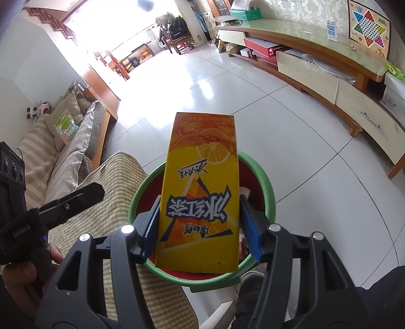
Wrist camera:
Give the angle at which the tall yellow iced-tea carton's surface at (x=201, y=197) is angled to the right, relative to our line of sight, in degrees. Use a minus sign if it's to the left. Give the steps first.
Normal (right, down, forward): (0.04, -0.43, -0.90)
Result: 2

